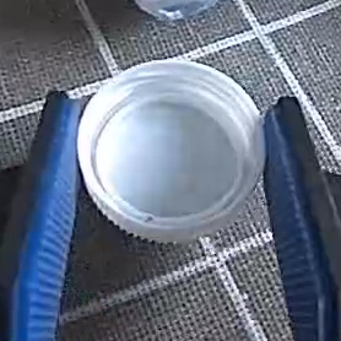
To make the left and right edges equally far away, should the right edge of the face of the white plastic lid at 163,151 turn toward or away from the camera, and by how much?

turn it toward the camera by 13 deg

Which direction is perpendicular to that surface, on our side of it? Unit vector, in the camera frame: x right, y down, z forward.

[0.23, 0.01, -0.97]

